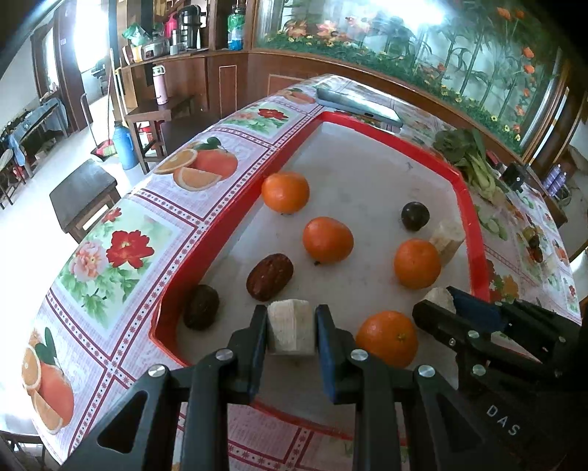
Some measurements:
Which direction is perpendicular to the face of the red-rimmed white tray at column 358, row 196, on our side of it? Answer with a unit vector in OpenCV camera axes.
x=0.14, y=-0.59, z=-0.80
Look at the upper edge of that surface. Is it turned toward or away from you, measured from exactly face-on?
Away
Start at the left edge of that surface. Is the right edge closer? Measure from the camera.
No
